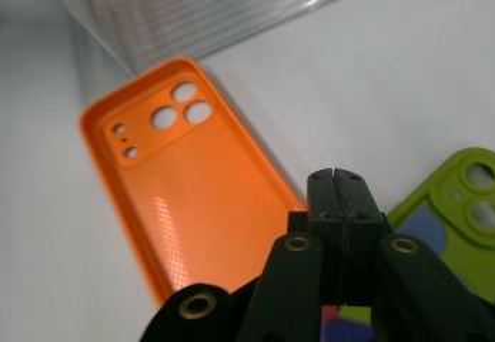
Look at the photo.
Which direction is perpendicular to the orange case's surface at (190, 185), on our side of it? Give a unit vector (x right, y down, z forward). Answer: (-0.27, -0.41, -0.87)
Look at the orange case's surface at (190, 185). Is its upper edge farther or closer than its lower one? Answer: farther
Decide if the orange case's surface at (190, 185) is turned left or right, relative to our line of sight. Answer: left
